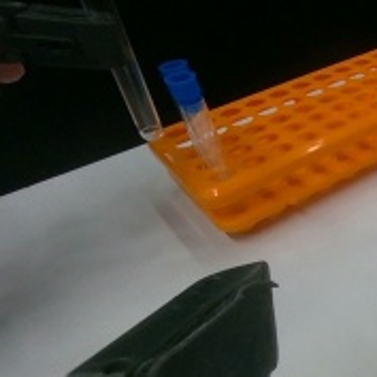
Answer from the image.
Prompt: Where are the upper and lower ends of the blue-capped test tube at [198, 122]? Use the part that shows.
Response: [173, 60] and [221, 179]

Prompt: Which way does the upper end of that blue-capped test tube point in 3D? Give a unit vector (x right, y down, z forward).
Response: (-0.31, -0.78, -0.53)

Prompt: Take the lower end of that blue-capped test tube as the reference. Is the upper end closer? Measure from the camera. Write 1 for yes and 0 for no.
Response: 1

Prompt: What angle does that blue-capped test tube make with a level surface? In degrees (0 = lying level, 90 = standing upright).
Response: 85 deg

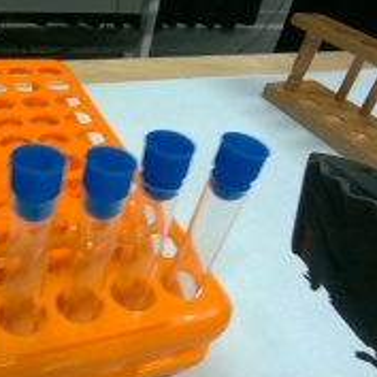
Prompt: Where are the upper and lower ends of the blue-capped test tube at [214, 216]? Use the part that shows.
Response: [248, 135] and [180, 296]

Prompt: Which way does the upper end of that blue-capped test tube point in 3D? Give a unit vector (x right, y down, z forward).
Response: (0.27, -0.77, -0.58)

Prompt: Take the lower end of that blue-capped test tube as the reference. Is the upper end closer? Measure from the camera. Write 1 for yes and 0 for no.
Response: 1

